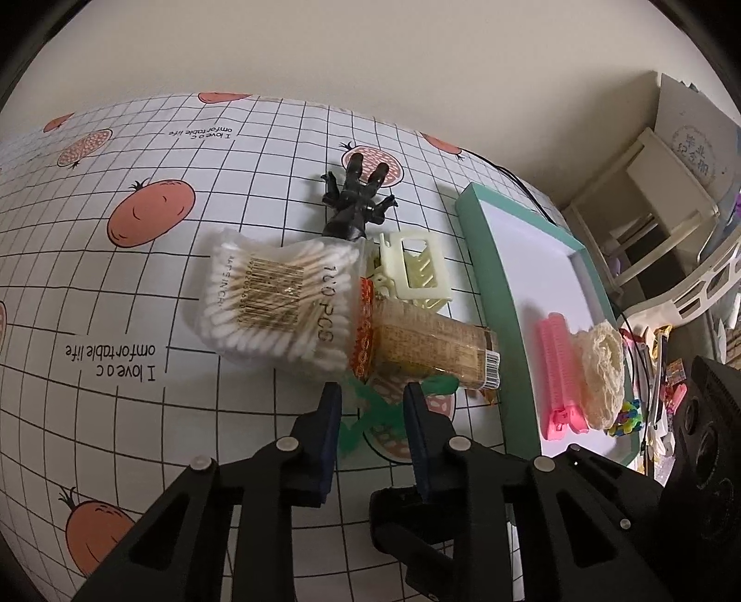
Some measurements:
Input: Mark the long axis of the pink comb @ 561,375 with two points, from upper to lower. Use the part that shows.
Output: 550,313 and 567,438
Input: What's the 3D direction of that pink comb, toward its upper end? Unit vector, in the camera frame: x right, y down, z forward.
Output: [0.11, -0.83, 0.55]
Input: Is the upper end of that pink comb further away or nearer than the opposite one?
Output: Further away
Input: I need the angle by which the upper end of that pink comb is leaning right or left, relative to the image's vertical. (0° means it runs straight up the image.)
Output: Left by 7°
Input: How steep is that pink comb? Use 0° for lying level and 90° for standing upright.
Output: 1°
